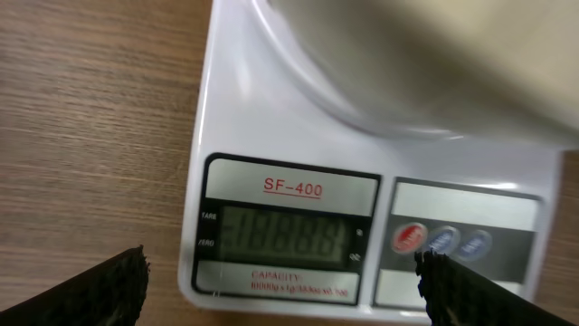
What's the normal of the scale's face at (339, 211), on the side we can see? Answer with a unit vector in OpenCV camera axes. (0.09, 0.09, -0.99)
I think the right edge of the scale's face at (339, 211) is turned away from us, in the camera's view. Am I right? Yes
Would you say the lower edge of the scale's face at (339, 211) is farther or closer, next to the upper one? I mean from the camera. Farther
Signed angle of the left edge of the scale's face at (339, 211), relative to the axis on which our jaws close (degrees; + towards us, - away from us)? 5
